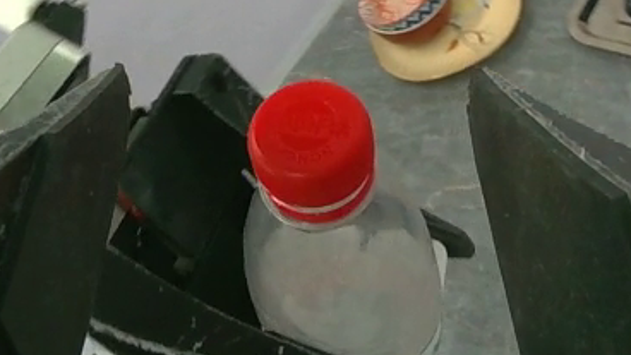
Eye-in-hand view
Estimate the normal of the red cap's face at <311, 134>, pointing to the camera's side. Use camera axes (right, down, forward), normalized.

(-0.05, -0.50, -0.87)

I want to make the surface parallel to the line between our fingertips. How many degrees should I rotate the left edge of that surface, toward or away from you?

Turn it 3 degrees toward me

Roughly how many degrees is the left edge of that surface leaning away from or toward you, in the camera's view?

4 degrees away from me

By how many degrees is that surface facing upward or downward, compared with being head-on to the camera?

33 degrees upward

